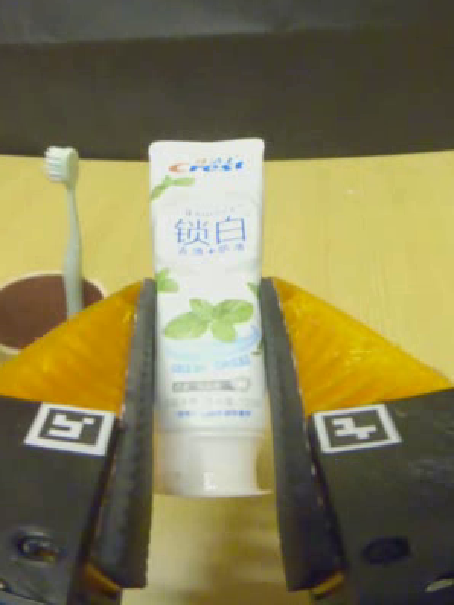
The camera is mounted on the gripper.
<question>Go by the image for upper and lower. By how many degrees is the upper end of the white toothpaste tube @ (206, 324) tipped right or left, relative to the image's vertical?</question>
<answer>left by 3°</answer>
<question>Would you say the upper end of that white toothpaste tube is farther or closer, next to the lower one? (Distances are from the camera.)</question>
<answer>farther</answer>
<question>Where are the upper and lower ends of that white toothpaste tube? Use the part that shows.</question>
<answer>(197, 140) and (218, 496)</answer>
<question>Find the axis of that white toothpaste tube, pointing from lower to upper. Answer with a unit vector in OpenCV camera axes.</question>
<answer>(-0.06, -0.98, 0.17)</answer>
